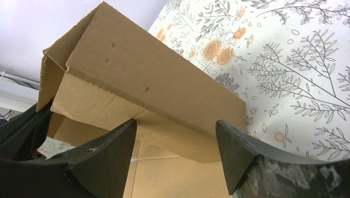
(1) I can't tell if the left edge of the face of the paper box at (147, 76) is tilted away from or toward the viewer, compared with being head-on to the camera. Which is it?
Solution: toward
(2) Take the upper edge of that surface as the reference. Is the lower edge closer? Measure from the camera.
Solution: yes
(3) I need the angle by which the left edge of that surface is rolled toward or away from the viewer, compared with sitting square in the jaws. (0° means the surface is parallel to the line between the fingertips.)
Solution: toward by 39 deg
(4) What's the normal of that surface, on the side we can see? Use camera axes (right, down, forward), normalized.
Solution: (0.61, -0.26, -0.75)
